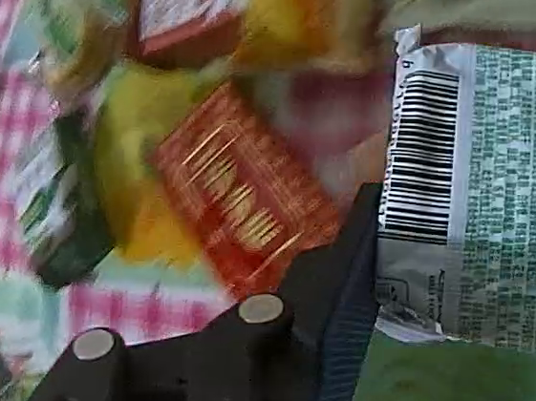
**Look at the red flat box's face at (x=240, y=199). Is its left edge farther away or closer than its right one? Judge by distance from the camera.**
farther away

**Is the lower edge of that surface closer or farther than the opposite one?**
closer

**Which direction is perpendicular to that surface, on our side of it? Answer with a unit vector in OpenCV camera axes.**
[-0.48, -0.23, -0.85]

